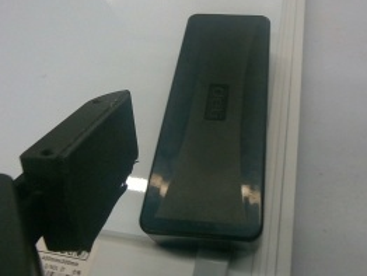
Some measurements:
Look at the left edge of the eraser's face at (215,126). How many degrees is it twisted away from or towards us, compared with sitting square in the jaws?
away from us by 2°
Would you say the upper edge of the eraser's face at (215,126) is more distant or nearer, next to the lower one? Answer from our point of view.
more distant
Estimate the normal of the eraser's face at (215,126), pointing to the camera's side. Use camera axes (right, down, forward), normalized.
(-0.19, -0.44, -0.88)
